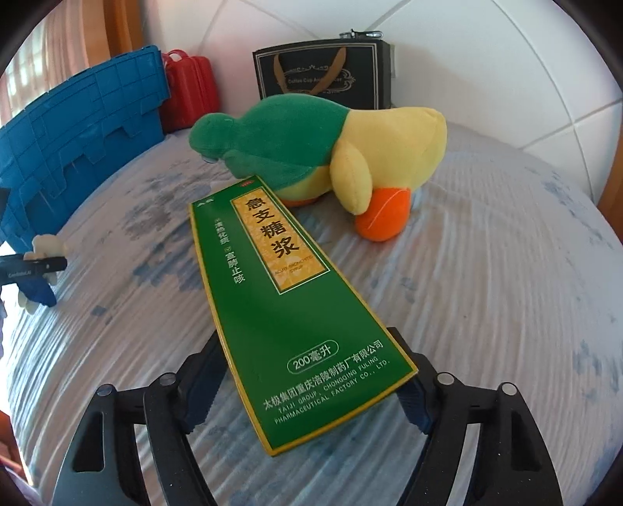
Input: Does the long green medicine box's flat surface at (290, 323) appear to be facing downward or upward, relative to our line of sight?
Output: Upward.
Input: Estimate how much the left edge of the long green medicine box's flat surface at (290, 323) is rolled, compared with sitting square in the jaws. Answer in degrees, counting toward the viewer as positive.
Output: -6
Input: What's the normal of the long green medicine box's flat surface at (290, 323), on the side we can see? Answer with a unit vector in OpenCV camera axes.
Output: (-0.09, -0.63, -0.77)
